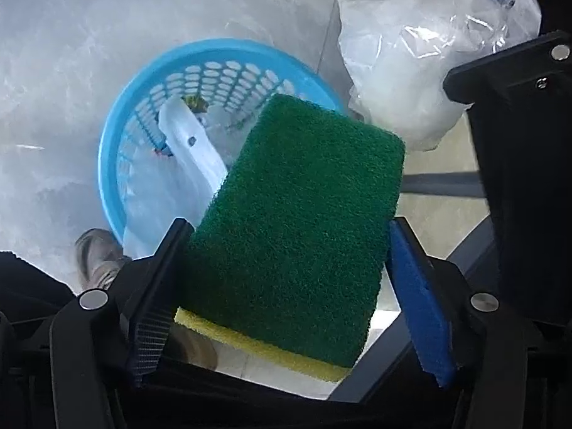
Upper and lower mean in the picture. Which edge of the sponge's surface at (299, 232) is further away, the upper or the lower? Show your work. Normal (right, down, forward): (0.13, -0.47, -0.87)
Result: upper
